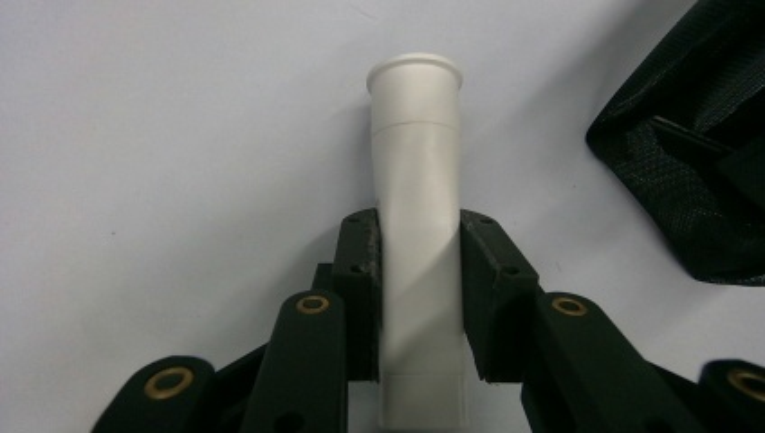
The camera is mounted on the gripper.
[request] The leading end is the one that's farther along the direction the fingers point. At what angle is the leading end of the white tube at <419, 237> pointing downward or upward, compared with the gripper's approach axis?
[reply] 66° up.
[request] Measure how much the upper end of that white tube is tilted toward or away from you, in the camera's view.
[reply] 2° away.
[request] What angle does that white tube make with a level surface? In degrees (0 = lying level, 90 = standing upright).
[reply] 8°.
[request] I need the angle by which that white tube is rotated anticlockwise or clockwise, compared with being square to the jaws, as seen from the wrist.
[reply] 1° anticlockwise.
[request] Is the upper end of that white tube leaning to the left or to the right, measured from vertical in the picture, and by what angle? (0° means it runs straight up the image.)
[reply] 1° left.
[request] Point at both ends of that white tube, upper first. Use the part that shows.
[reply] <415, 53> and <422, 431>
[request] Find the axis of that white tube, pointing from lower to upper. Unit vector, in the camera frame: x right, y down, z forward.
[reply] [-0.01, -1.00, 0.09]
